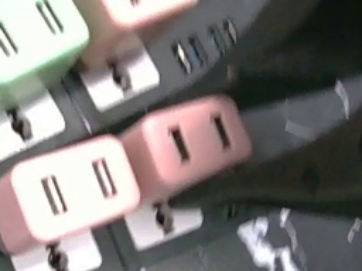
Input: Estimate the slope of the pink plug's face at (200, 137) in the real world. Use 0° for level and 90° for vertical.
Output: 3 degrees.
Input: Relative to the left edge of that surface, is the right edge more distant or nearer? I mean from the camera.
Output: More distant.
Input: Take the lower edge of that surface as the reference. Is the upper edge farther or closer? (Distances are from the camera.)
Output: Farther.
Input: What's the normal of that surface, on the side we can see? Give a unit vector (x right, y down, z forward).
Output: [0.43, -0.28, -0.86]
